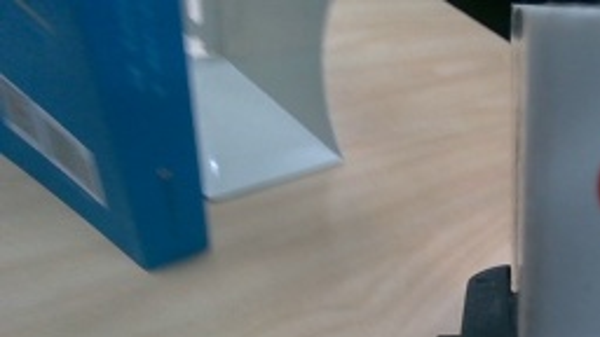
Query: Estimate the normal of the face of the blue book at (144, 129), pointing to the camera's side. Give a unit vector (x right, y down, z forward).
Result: [0.52, 0.51, -0.68]
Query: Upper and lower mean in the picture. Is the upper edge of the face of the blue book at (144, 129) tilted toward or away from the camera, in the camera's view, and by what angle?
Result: toward the camera by 30 deg
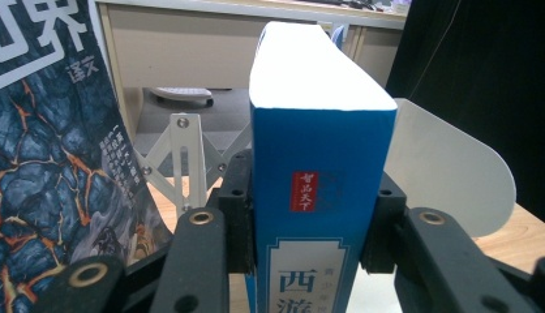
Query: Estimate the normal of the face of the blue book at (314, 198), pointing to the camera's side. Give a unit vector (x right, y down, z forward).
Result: [0.06, 0.50, -0.86]
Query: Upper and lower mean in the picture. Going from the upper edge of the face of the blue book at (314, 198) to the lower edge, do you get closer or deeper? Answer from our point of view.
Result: deeper
